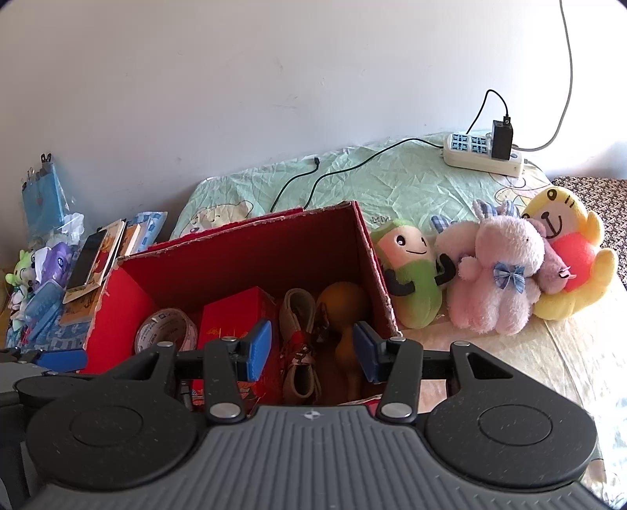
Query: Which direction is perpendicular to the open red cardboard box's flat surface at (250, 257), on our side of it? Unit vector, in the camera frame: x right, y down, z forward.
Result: [0.08, 0.68, -0.72]
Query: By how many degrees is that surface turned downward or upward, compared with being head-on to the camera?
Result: down by 44°
